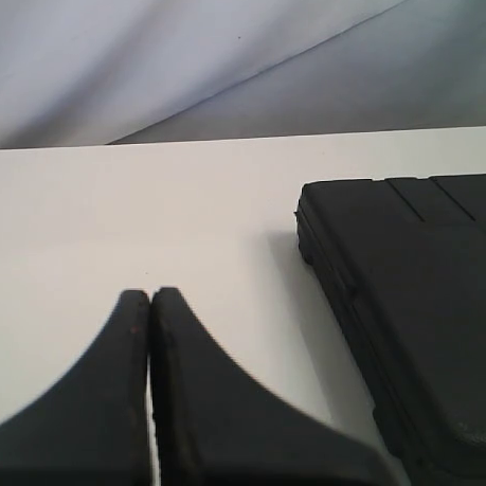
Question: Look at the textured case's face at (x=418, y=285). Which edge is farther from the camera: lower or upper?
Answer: The upper edge.

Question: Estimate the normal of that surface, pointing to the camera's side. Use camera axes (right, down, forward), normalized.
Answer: [0.05, -0.83, -0.56]

